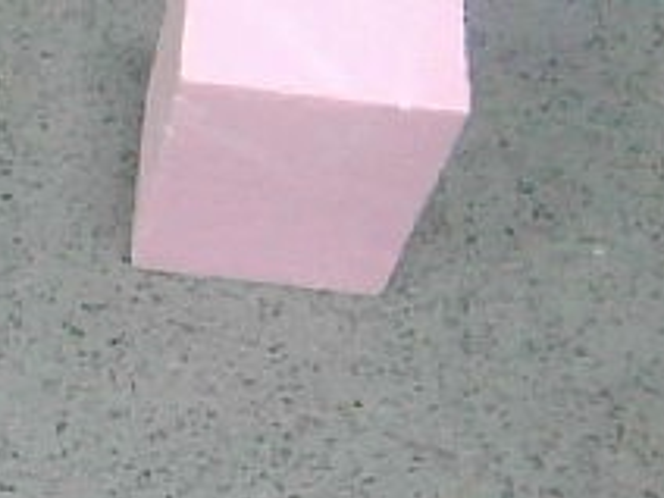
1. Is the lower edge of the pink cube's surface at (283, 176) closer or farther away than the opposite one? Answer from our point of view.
Farther away.
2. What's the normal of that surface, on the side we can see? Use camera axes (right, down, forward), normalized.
x=0.00, y=0.74, z=-0.67
